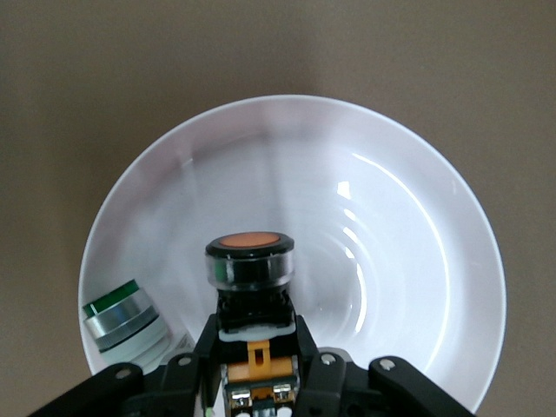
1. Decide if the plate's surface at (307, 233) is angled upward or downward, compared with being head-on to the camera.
downward
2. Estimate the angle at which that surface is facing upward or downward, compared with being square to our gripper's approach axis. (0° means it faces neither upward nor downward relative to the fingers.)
downward by 1°
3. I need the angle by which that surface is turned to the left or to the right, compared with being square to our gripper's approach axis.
to the left by 1°
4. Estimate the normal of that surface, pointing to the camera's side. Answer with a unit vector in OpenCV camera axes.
[-0.01, 0.13, -0.99]
